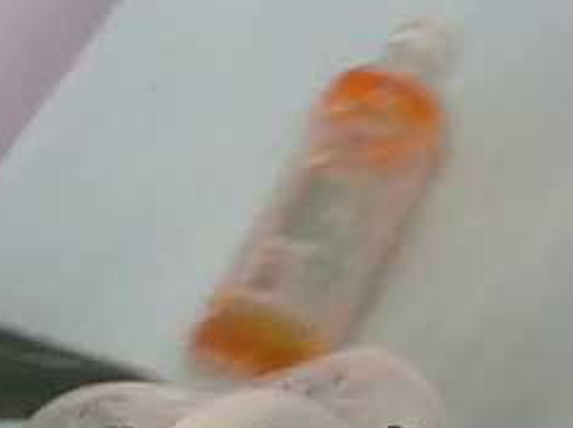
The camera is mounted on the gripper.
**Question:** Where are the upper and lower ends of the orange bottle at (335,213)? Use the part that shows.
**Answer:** (434,27) and (241,389)

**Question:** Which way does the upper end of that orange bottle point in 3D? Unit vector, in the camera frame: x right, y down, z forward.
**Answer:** (0.46, -0.83, 0.33)

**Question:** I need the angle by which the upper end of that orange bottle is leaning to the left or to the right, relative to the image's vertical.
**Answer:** right by 28 deg

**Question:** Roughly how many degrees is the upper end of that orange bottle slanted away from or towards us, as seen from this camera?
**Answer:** away by 21 deg

